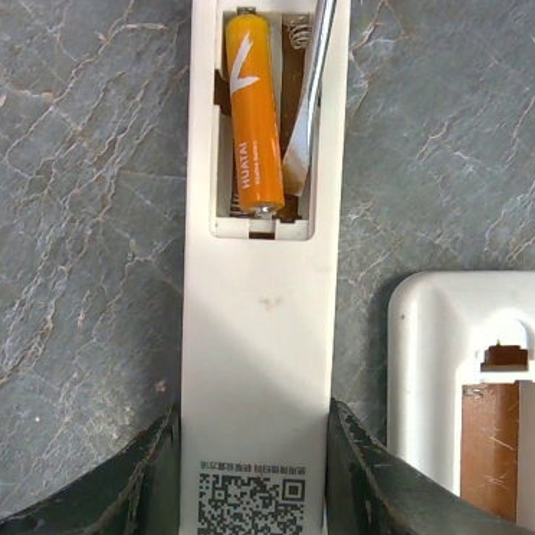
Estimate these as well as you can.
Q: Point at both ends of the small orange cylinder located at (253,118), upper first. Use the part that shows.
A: (244,10) and (260,213)
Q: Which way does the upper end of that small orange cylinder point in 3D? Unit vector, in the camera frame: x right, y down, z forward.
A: x=-0.08, y=-0.99, z=0.15
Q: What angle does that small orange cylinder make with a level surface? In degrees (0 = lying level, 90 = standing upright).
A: 6°.
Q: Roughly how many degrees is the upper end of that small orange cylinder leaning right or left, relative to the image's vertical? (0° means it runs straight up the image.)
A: Left by 5°.
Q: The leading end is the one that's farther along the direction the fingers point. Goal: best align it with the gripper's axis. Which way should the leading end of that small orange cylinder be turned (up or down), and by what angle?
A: Turn it down by 40°.
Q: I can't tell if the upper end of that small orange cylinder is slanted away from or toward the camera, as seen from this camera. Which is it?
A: Away from the camera.
